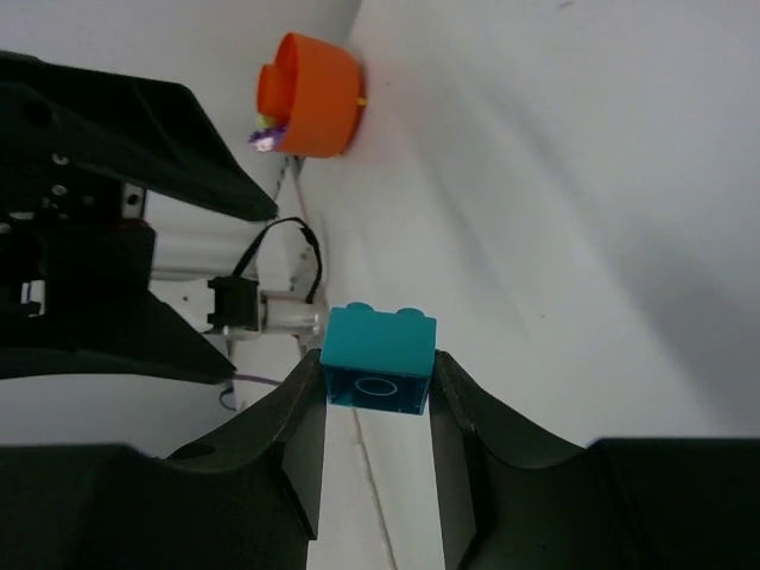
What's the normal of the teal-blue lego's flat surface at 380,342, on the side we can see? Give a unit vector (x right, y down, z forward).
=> x=0.03, y=-0.62, z=-0.78
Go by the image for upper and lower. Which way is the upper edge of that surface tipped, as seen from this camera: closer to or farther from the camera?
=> farther
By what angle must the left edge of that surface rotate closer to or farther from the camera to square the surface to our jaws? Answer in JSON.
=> {"turn": "farther", "degrees": 2}
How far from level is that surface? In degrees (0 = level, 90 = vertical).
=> 68 degrees
